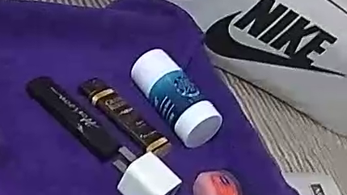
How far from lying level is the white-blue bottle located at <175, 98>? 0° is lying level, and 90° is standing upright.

2°.

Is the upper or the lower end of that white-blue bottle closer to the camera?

Lower.

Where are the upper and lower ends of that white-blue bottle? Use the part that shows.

<139, 57> and <209, 140>

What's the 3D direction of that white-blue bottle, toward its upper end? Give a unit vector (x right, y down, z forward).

[-0.58, -0.68, 0.45]

